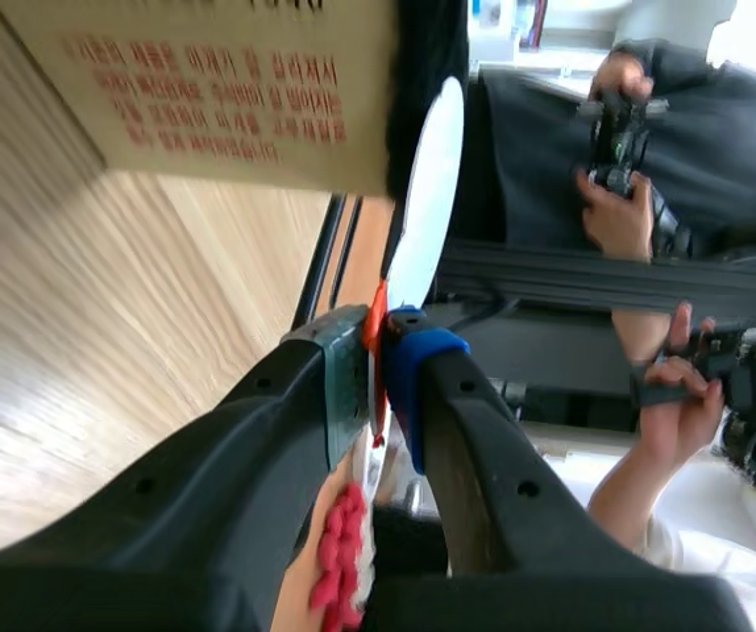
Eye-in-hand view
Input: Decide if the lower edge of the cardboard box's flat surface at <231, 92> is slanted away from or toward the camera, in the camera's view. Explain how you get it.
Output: Normal (right, down, forward): [-0.21, 0.85, -0.49]
Result: away
